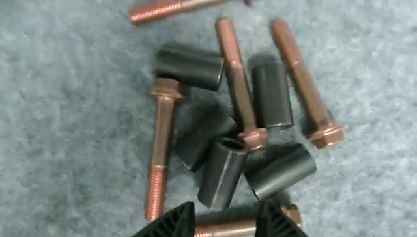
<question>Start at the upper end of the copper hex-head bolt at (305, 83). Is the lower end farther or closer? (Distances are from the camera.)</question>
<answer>Closer.</answer>
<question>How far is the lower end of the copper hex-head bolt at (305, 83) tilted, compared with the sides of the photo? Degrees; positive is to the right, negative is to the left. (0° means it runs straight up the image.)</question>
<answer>24</answer>
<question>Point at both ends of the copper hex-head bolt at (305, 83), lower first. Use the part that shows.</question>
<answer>(332, 145) and (276, 19)</answer>
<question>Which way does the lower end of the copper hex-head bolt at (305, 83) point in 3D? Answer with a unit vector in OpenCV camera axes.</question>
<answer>[0.33, 0.90, -0.29]</answer>
